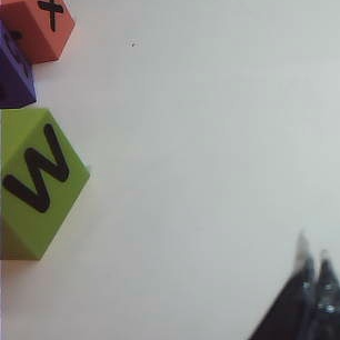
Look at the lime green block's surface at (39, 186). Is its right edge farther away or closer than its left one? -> Farther away.
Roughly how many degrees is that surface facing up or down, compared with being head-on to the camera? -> Down by 3°.
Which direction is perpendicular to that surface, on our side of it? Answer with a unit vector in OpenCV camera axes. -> (0.89, 0.01, -0.45)
